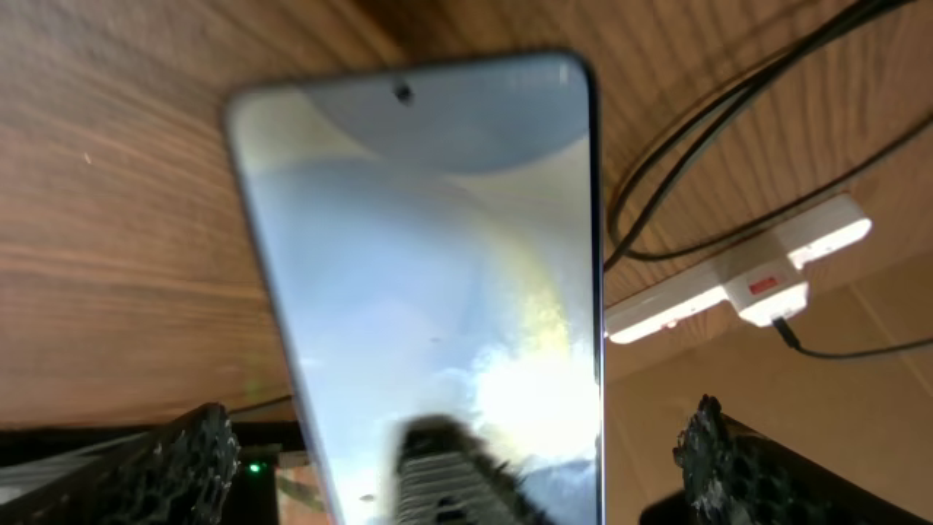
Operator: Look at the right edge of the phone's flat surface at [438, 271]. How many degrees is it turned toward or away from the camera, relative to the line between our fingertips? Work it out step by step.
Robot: Normal (right, down, forward): [-0.03, 0.38, -0.93]
Line between the fingertips: [1.00, 0.01, 0.00]
Result: 1° toward
